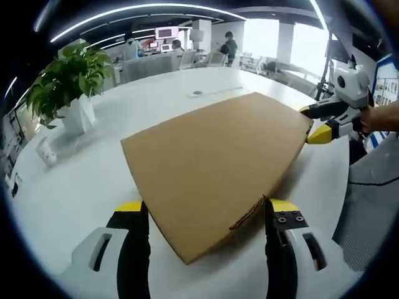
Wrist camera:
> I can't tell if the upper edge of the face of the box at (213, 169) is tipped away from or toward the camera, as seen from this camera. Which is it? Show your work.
Normal (right, down, forward): [0.00, -0.70, -0.71]
Result: Away
